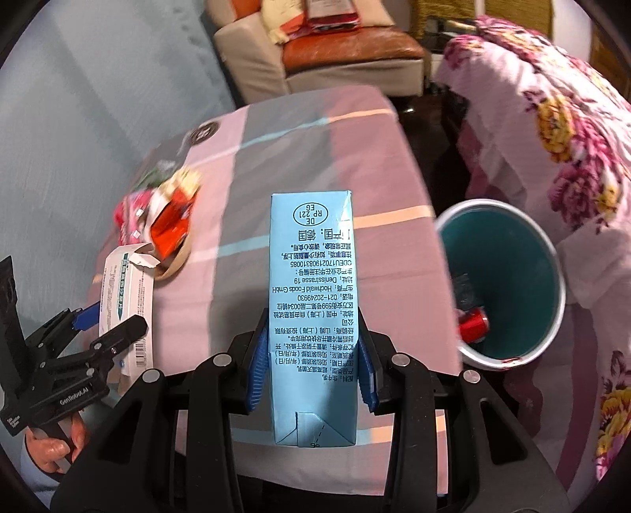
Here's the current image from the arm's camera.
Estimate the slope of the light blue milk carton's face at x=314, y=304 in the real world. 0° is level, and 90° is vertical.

17 degrees

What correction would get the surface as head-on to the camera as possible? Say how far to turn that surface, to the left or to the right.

turn it 5 degrees right

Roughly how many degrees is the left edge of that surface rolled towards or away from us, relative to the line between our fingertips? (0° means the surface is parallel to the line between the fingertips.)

6 degrees away

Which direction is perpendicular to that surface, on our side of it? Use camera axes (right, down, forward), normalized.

x=-0.09, y=-0.18, z=-0.98

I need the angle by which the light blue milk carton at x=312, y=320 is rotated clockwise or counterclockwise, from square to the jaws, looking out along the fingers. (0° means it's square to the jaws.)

1 degree CW

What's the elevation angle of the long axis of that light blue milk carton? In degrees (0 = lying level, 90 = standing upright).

15 degrees

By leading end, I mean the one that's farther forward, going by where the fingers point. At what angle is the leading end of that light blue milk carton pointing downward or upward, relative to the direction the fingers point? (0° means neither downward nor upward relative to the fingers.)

64 degrees up

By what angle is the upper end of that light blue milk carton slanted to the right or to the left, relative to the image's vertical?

1 degree right

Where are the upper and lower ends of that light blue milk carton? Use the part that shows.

x=313, y=190 and x=310, y=448

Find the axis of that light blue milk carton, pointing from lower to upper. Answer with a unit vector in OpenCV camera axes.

x=0.01, y=-0.98, z=0.18

